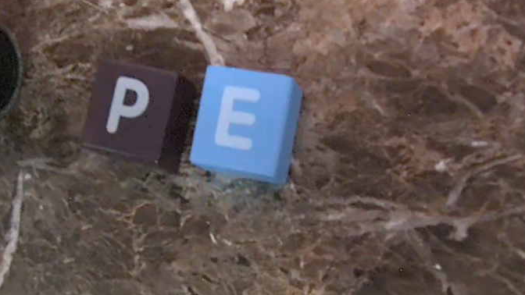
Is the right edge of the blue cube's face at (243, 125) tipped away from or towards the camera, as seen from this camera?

towards

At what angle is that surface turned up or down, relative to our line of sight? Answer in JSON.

{"direction": "up", "degrees": 16}

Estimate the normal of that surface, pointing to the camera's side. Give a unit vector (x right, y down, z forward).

[-0.27, -0.22, -0.94]

